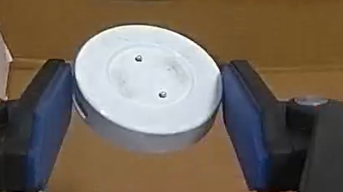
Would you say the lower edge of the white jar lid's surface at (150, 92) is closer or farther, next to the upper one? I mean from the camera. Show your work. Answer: Normal (right, down, forward): [0.15, -0.58, -0.80]
Result: closer
